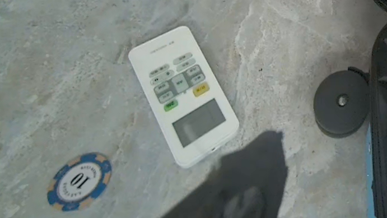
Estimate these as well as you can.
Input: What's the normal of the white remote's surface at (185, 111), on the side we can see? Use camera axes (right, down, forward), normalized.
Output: x=-0.21, y=-0.34, z=-0.92
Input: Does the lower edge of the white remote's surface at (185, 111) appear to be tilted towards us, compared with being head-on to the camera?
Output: Yes.
